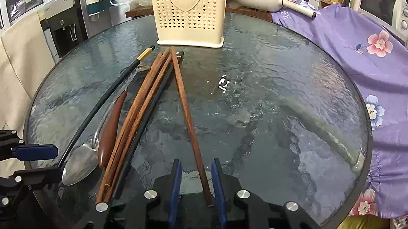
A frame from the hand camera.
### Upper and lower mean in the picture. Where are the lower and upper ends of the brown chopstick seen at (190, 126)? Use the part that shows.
(210, 206) and (171, 46)

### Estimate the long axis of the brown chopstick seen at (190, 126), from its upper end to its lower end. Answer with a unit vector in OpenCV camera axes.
x=0.25, y=0.77, z=-0.59

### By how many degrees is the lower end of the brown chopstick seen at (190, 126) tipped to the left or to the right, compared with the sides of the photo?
Right by 14 degrees

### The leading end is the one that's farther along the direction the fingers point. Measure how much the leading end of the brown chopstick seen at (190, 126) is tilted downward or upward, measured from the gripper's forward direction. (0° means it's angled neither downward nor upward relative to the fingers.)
Up by 39 degrees

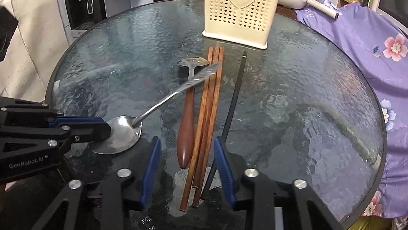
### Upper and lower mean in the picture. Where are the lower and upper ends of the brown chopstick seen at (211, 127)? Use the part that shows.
(195, 207) and (222, 47)

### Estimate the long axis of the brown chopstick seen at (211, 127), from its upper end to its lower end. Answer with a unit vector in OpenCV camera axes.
x=-0.15, y=0.76, z=-0.64

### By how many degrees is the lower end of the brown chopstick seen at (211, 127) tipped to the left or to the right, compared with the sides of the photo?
Left by 9 degrees

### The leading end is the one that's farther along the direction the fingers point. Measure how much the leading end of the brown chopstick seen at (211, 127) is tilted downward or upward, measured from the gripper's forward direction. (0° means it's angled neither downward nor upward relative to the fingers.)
Up by 30 degrees

